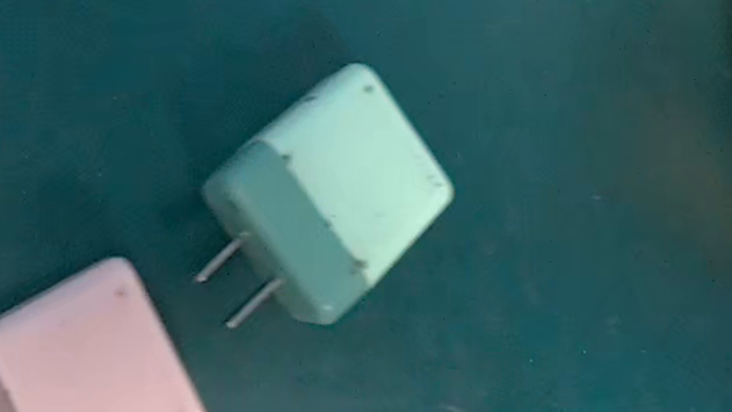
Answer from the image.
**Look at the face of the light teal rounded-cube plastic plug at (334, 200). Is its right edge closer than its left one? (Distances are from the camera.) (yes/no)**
no

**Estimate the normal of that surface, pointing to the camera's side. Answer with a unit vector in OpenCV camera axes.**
x=0.39, y=-0.01, z=-0.92

